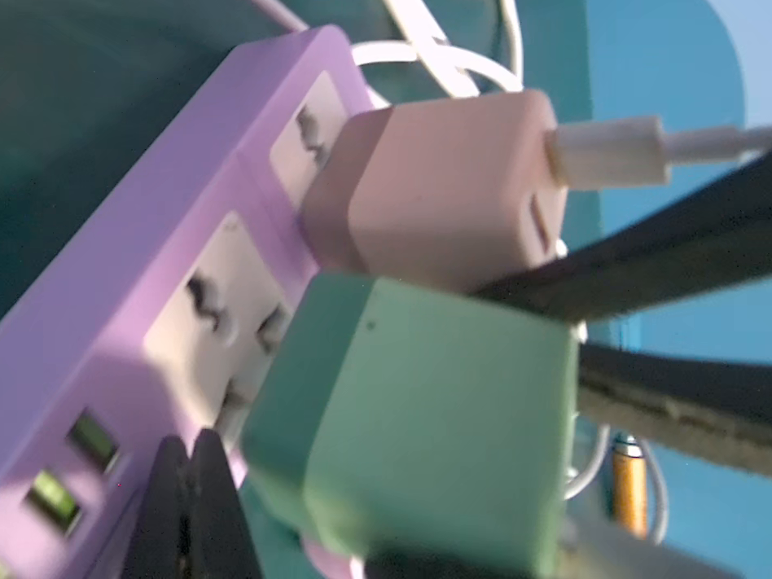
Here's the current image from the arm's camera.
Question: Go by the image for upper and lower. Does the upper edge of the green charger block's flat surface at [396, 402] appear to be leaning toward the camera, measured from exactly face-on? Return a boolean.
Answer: False

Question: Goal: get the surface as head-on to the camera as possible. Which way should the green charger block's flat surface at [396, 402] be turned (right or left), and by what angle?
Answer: Turn it left by 8°.

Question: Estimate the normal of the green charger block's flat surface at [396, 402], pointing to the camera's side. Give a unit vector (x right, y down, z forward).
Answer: x=0.12, y=-0.42, z=-0.90

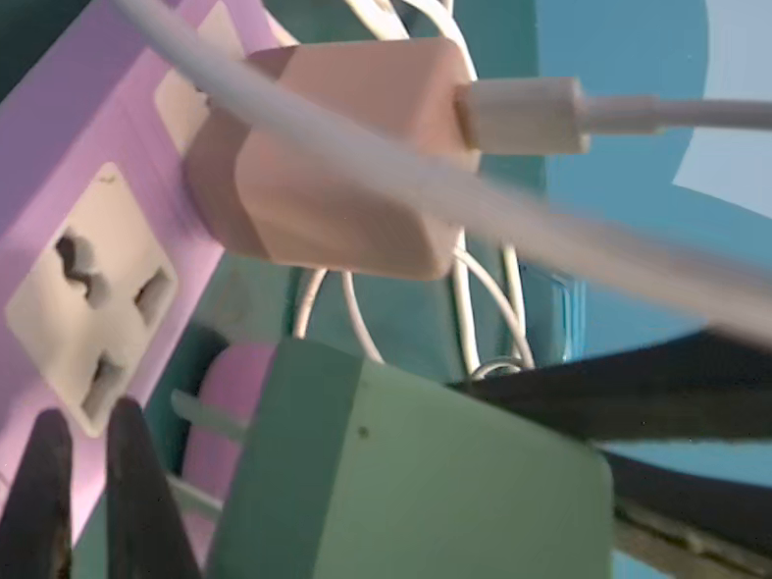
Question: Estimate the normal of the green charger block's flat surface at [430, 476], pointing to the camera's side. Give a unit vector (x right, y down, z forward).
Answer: x=0.67, y=-0.02, z=-0.74

